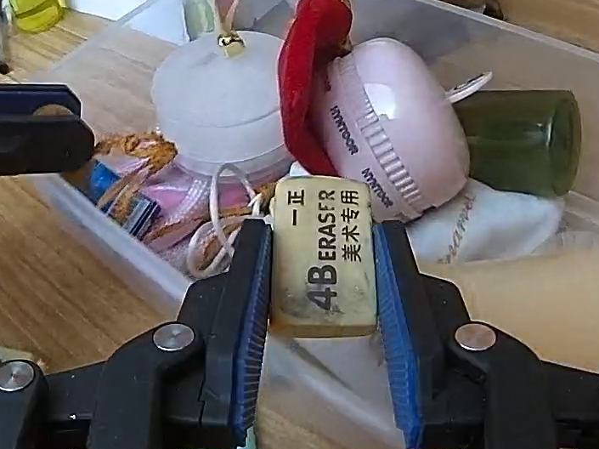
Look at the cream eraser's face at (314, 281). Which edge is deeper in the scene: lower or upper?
Upper.

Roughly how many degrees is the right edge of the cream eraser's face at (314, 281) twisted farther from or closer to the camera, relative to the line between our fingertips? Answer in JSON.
{"direction": "closer", "degrees": 6}

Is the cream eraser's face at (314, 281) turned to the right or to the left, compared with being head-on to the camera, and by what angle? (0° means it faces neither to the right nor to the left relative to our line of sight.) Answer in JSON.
{"direction": "left", "degrees": 6}

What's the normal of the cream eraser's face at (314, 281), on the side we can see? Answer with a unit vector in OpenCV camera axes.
(-0.13, -0.41, -0.91)

